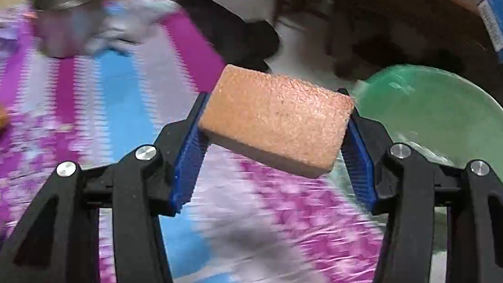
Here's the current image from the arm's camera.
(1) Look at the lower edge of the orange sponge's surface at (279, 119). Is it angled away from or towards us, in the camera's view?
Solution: towards
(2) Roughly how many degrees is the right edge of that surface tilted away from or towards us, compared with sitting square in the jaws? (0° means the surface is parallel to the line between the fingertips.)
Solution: towards by 2 degrees
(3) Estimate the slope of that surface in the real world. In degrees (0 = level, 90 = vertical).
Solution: 17 degrees
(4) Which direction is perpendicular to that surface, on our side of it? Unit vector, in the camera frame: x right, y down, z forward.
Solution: x=-0.09, y=-0.33, z=-0.94
